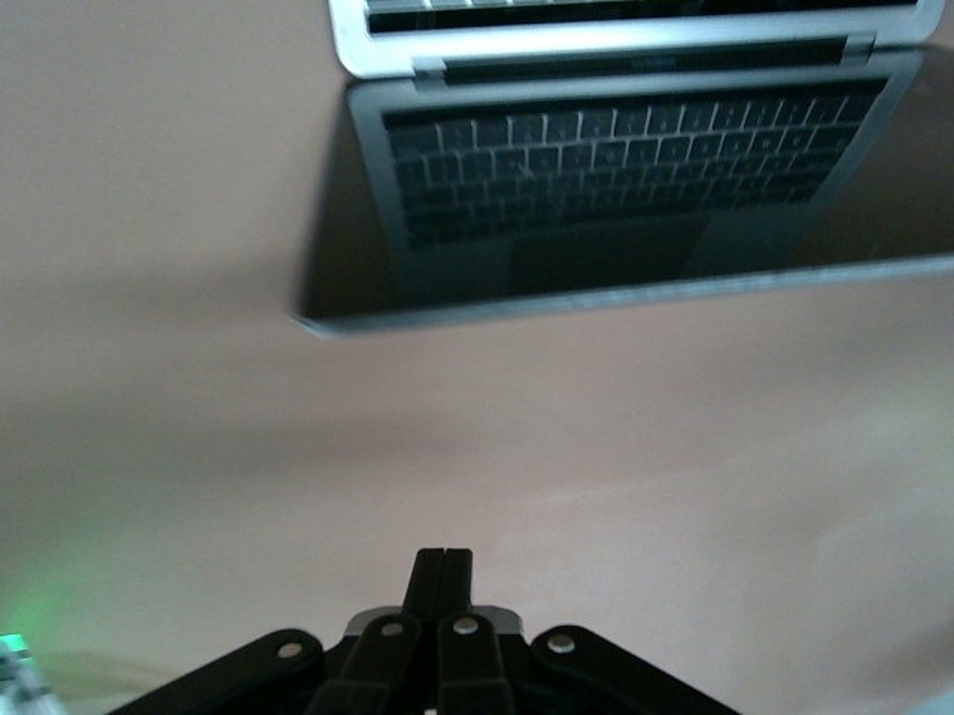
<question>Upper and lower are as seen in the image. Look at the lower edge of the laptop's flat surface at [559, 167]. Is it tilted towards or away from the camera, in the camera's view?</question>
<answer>Towards.</answer>
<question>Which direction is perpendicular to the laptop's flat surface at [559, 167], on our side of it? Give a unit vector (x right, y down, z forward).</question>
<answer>x=-0.01, y=-0.78, z=-0.62</answer>
